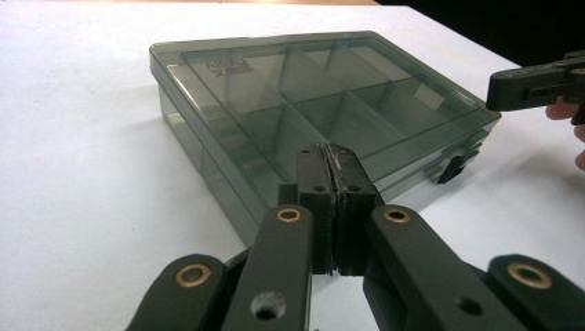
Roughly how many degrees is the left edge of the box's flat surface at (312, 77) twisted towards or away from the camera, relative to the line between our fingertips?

Towards the camera by 12 degrees

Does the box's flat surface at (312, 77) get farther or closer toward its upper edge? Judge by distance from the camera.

Farther

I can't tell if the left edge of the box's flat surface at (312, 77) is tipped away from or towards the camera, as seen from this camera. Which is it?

Towards the camera

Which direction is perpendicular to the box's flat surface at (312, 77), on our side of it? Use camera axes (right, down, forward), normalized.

x=0.21, y=-0.71, z=-0.67

